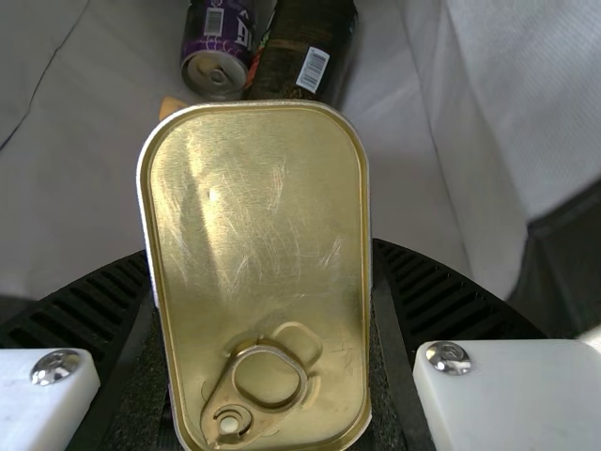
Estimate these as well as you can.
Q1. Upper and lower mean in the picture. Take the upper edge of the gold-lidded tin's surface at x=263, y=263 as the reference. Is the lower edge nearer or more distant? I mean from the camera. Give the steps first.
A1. Normal (right, down, forward): x=0.10, y=0.12, z=-0.99
Result: more distant

